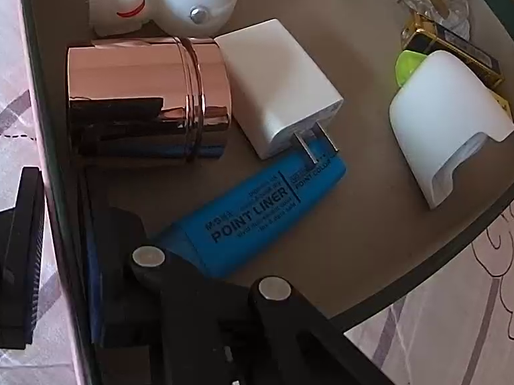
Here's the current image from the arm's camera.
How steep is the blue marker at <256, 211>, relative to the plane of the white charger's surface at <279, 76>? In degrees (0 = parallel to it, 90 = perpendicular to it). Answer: 6°
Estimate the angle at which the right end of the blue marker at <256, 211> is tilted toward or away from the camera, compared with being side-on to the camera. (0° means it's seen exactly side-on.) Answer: 33° away from the camera
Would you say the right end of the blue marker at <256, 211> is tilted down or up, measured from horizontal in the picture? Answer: Up
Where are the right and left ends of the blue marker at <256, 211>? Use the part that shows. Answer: <334, 146> and <172, 269>
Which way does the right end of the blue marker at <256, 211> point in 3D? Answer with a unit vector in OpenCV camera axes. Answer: [0.69, -0.49, 0.54]
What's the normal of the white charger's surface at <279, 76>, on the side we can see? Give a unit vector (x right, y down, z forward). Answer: [0.28, -0.37, -0.89]
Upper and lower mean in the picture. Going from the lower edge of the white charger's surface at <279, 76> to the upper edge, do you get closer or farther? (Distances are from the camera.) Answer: Farther
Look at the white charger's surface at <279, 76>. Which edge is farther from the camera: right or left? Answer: The right edge
